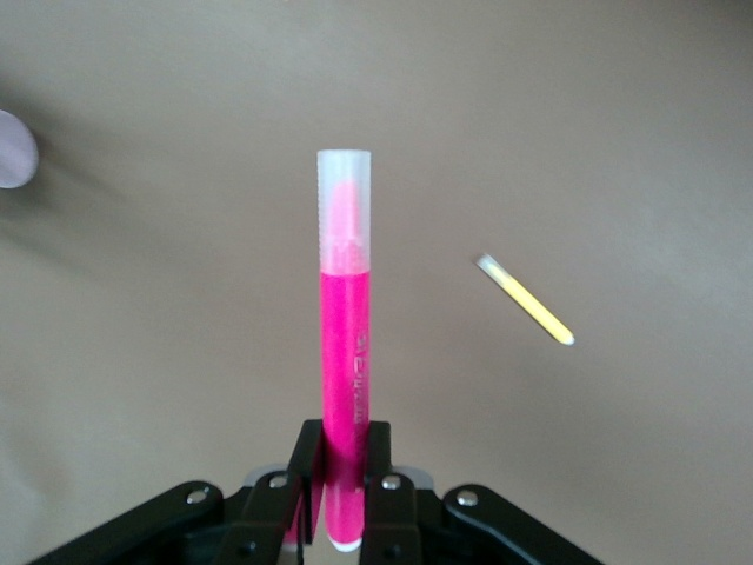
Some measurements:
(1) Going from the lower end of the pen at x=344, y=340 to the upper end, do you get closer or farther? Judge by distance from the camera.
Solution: Closer.
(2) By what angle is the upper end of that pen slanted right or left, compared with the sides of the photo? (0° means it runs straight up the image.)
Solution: Left by 1°.
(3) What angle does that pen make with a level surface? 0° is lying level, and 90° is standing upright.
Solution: 1°.
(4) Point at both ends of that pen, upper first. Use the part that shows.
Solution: x=342, y=149 and x=347, y=550
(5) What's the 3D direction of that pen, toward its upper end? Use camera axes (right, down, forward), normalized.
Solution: x=0.00, y=-0.98, z=-0.21
